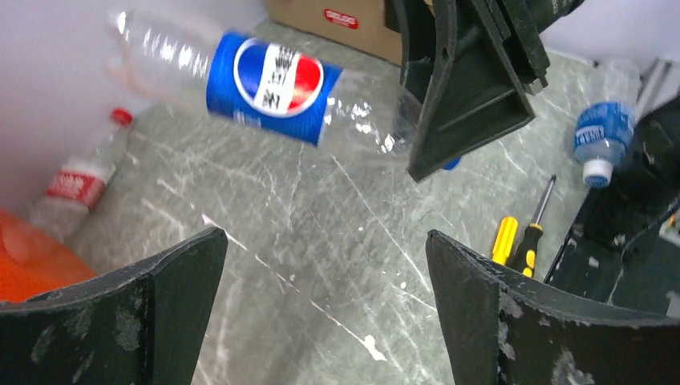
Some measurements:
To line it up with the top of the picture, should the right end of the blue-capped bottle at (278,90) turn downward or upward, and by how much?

turn it upward by 17 deg

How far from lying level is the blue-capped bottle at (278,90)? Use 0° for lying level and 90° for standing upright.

20 deg

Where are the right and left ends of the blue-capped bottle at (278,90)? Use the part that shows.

(417,134) and (107,38)

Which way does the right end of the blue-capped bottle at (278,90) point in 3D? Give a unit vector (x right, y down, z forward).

x=0.96, y=0.27, z=0.12

